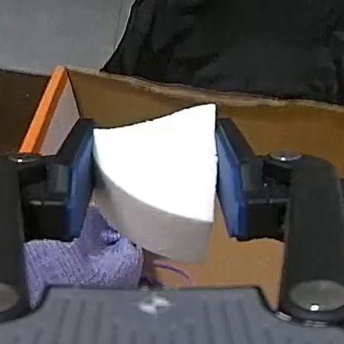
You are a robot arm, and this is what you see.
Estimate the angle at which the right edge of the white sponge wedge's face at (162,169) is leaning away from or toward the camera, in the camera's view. 0°
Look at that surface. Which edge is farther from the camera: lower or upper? Upper
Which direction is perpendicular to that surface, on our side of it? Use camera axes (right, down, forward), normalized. [0.02, -0.57, -0.82]
